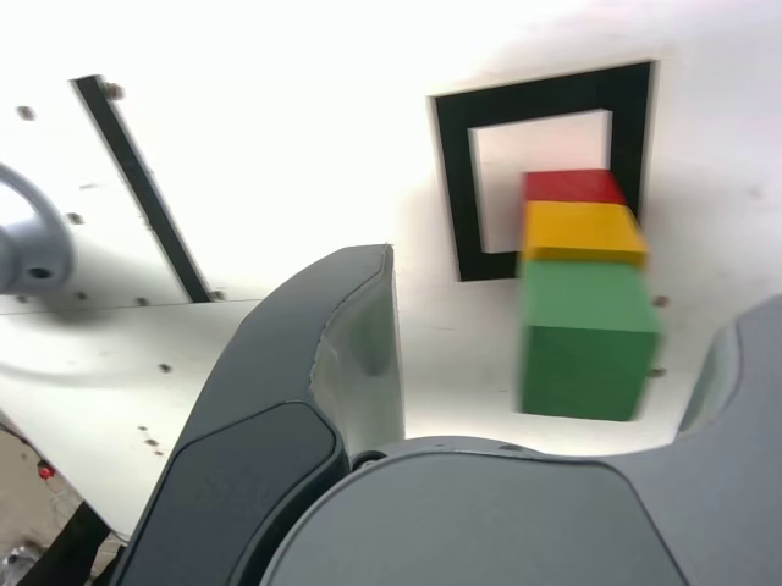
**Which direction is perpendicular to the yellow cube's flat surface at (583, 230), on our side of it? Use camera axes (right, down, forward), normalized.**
x=-0.08, y=-0.85, z=-0.53

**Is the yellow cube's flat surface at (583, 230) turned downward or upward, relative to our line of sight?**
Up.

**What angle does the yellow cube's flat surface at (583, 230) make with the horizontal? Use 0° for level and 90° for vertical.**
87 degrees.

